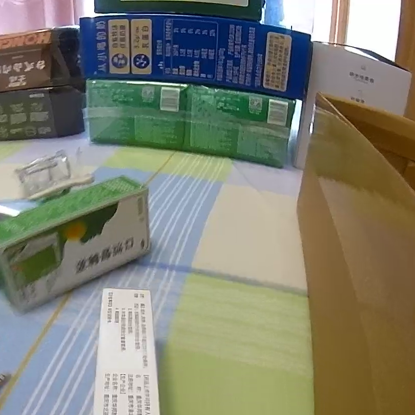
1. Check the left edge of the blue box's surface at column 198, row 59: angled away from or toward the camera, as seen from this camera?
away from the camera
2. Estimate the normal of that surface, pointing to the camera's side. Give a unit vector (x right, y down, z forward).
x=-0.15, y=0.42, z=-0.89
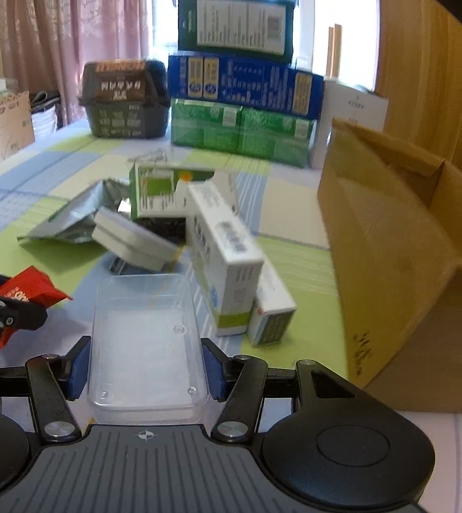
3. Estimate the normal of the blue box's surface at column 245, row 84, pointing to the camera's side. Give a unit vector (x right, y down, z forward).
x=-0.16, y=0.58, z=-0.80
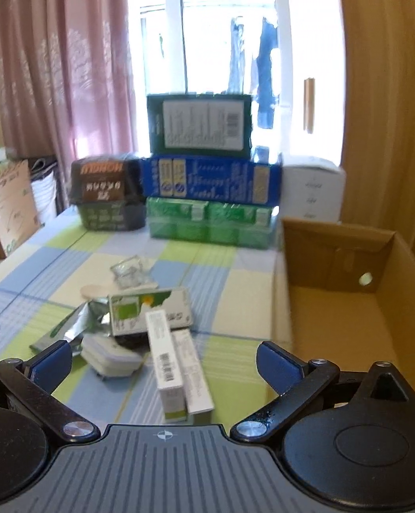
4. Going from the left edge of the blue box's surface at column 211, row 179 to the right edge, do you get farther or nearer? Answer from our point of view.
nearer
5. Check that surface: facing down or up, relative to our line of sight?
down
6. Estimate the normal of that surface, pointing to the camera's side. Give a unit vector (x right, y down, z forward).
x=-0.19, y=0.50, z=-0.85
